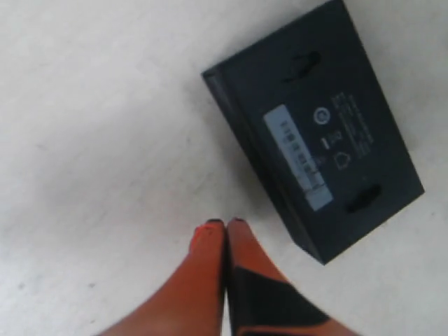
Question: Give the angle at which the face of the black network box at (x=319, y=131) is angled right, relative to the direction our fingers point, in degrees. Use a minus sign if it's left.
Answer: 18

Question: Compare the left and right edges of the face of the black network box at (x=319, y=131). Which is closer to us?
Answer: The left edge.

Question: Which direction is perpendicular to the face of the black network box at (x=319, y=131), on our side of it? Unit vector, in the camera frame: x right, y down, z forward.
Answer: x=0.30, y=0.17, z=-0.94

